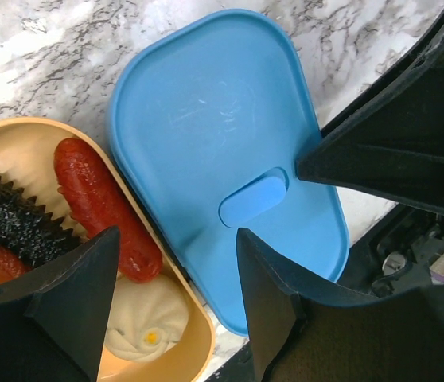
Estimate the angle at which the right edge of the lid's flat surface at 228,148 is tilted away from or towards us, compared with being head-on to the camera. 28 degrees away from us
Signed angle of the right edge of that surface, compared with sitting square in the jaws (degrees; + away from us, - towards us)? 21
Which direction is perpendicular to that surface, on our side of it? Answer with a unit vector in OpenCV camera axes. (0.44, 0.22, -0.87)
